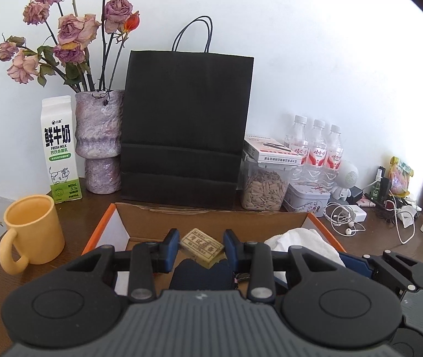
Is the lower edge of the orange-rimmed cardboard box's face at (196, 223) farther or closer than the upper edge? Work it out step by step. Normal (right, down, forward): (0.10, 0.39, -0.91)
Result: Farther.
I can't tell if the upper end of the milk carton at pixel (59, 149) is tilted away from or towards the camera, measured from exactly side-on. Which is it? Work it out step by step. Ends: upper (56, 97); lower (68, 201)
Axis, lower to upper (right, down, forward): (0.07, -0.93, -0.36)
Result: Towards.
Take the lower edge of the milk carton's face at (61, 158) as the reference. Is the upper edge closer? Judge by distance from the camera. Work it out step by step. Normal (right, down, forward): (0.64, 0.34, -0.69)
Result: Yes.
